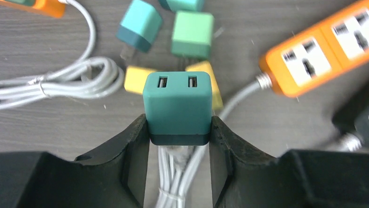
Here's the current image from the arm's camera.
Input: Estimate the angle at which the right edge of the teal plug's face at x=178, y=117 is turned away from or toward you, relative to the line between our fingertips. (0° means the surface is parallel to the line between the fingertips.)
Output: Toward me by 3 degrees
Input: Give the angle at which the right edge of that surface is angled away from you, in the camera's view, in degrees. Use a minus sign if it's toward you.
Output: -5
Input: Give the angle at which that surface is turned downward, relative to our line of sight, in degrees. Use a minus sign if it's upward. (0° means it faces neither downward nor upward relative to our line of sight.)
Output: 38
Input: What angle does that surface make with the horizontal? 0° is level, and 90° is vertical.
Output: 31 degrees
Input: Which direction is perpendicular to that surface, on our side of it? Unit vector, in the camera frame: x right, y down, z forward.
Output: x=-0.04, y=0.56, z=-0.83
